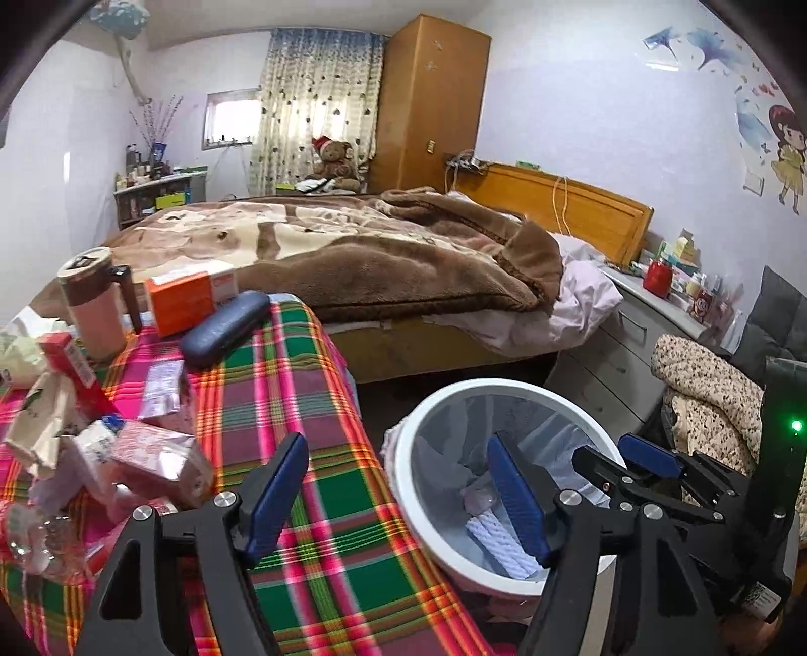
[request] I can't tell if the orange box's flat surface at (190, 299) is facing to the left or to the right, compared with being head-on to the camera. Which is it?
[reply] right
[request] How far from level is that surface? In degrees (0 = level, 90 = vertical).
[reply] 83 degrees
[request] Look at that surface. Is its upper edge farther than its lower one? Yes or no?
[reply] no
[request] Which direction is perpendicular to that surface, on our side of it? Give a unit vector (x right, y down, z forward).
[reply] x=0.78, y=0.29, z=-0.56
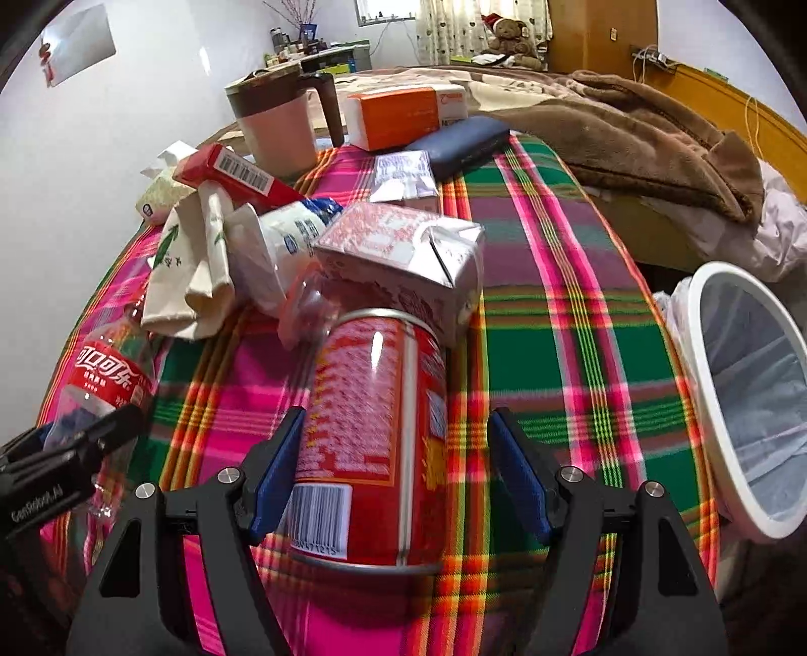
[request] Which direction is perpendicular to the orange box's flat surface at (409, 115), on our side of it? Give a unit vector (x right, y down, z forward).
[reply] x=0.36, y=0.63, z=-0.69
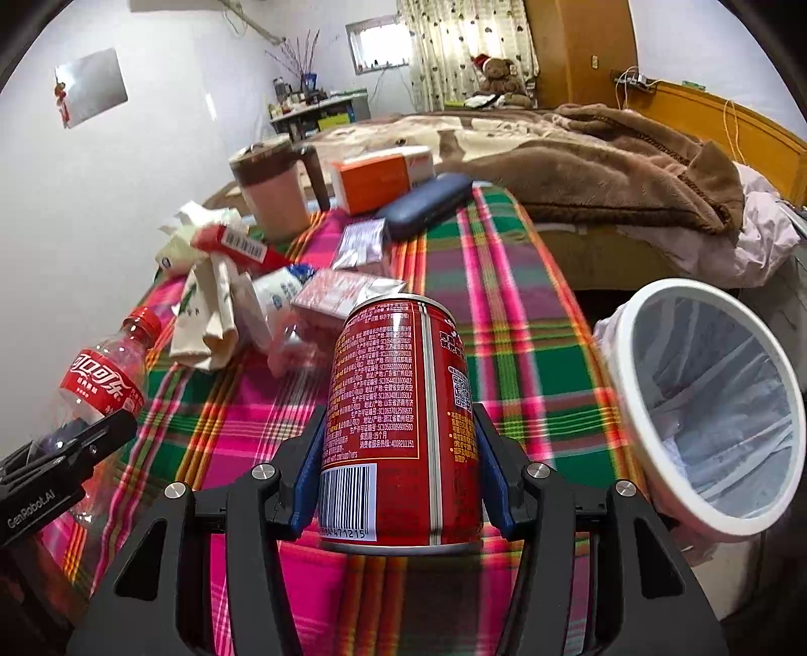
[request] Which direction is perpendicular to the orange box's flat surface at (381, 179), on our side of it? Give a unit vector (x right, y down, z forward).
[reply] x=0.36, y=0.51, z=-0.78
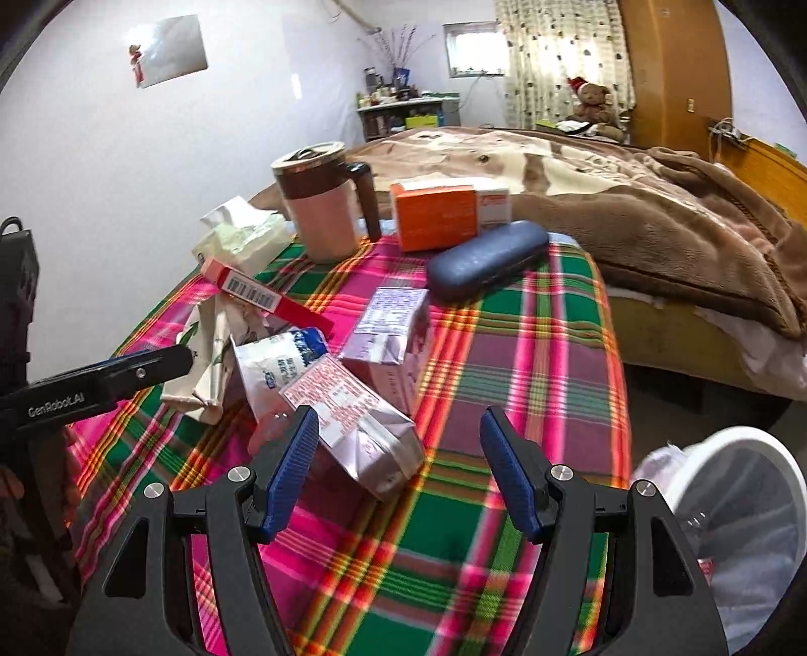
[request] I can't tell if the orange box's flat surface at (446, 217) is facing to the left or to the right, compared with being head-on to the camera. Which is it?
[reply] right
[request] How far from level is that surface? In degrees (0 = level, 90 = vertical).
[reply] 82 degrees
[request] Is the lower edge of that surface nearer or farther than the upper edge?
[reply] farther
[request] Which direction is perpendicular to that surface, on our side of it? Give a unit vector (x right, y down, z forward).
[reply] x=0.11, y=0.55, z=-0.83
